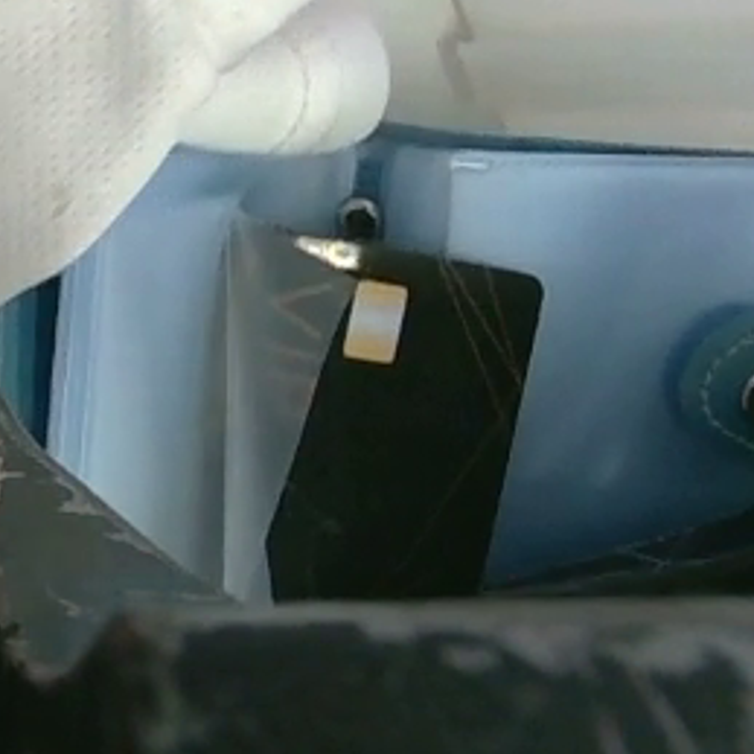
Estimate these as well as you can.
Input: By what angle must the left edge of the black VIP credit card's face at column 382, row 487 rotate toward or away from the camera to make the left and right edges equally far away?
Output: Turn it 21° away from the camera.
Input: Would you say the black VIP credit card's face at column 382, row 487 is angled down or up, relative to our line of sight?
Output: Down.
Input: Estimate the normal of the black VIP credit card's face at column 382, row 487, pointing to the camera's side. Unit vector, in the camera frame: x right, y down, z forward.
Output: [0.34, 0.30, -0.89]
